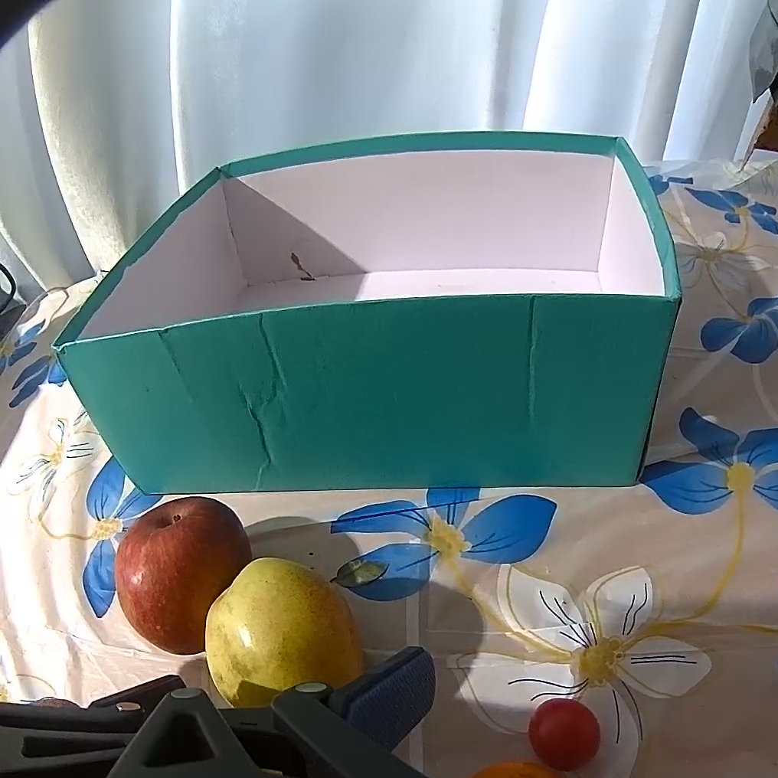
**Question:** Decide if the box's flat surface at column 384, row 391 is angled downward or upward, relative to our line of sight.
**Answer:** down

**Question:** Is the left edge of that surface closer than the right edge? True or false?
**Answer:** false

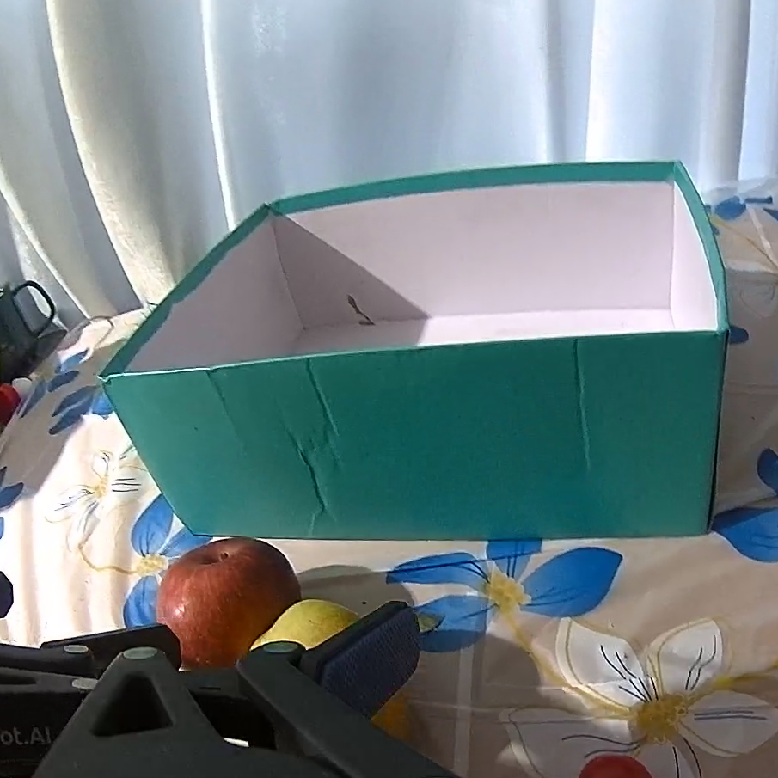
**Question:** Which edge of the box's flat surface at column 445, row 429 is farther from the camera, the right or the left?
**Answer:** left

